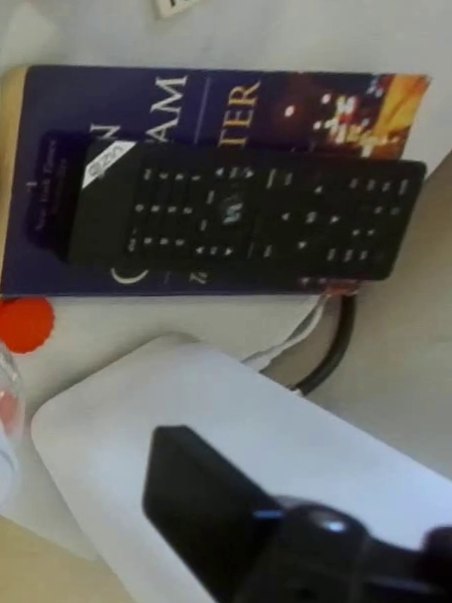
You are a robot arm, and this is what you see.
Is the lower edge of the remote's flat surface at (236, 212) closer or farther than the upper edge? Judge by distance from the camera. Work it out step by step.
Normal (right, down, forward): x=0.57, y=0.27, z=-0.78
Result: Farther.

